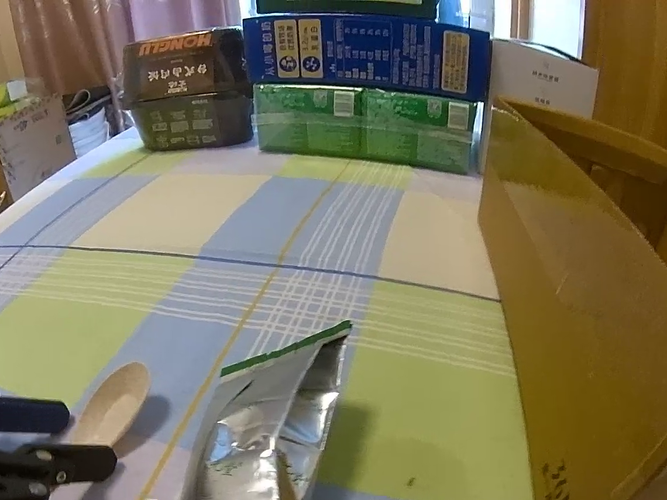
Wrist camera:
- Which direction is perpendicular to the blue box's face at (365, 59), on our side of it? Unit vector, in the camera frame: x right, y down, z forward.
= (-0.23, 0.48, -0.84)
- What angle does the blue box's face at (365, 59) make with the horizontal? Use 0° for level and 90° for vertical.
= 89 deg
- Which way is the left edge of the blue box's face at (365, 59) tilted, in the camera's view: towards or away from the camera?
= away
